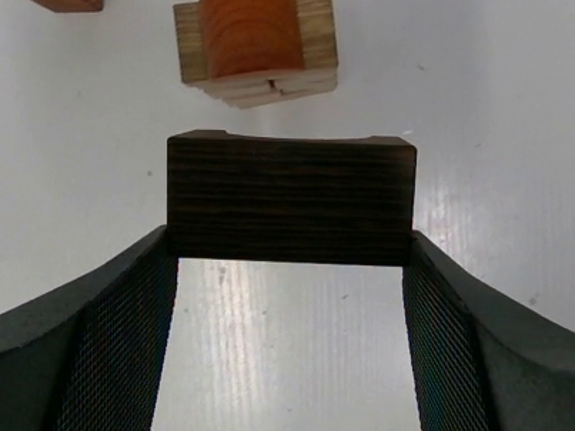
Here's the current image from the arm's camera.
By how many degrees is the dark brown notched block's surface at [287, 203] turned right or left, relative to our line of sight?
left by 3°
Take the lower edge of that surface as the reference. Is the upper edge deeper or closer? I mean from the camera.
closer
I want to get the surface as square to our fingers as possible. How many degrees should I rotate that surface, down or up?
turn it down by 40°
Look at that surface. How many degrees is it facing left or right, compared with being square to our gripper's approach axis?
0°
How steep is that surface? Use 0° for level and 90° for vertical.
8°
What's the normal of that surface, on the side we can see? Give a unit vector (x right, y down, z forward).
(-0.06, 0.25, -0.97)
